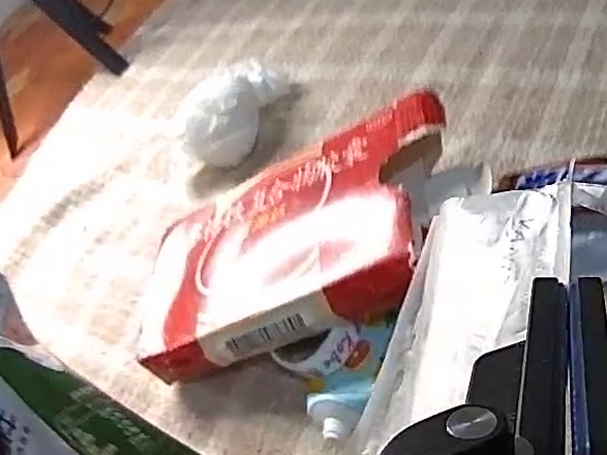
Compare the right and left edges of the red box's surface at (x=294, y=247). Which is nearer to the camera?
Right

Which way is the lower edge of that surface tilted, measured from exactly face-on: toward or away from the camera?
Toward

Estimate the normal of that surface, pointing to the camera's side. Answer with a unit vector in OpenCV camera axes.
[-0.60, -0.54, -0.59]

